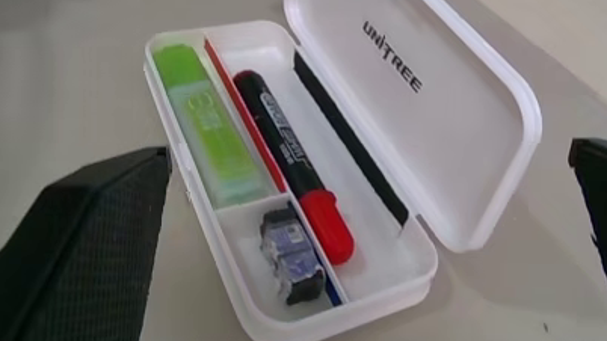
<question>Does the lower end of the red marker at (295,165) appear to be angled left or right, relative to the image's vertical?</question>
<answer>Right.</answer>
